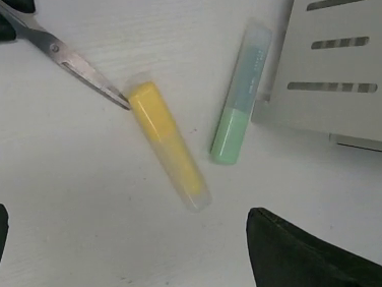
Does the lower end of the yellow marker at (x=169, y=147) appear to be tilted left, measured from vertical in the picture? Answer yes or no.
No.
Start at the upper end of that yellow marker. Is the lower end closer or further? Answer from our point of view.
Further.
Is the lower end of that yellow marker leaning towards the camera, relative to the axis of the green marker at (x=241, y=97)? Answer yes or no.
No.
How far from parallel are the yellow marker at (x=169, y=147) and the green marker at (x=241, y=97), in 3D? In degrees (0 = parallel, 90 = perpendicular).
49 degrees.
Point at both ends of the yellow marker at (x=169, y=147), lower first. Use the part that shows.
(x=201, y=208) and (x=137, y=85)
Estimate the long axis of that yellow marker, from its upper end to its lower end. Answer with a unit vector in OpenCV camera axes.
x=0.39, y=0.81, z=0.44
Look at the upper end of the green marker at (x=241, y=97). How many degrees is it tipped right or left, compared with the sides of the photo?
Right by 16 degrees.
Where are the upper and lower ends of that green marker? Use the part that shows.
(x=261, y=24) and (x=222, y=165)
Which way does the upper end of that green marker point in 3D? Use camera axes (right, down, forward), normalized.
x=0.26, y=-0.96, z=0.05
